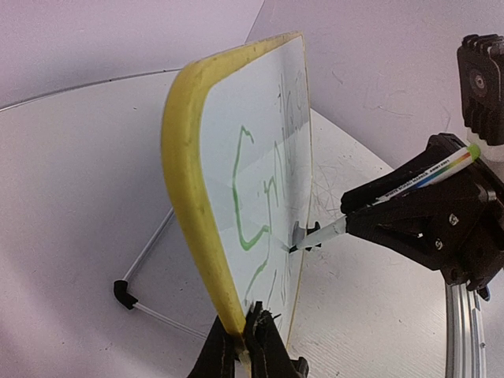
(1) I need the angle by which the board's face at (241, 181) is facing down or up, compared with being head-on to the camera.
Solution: Down by 2 degrees
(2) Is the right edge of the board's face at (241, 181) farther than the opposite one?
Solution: Yep
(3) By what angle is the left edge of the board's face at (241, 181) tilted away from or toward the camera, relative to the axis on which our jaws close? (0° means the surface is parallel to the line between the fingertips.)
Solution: Toward the camera by 73 degrees
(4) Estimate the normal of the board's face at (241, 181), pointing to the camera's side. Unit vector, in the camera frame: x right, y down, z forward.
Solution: (0.96, 0.02, -0.28)
